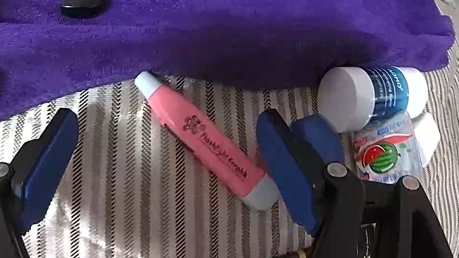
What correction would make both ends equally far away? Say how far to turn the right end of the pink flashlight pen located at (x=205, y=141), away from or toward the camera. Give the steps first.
Ends: right (x=273, y=204); left (x=139, y=74)
Axis, left to right (right, down, forward): [0.71, 0.69, 0.11]
Result: Turn it toward the camera by 5°.
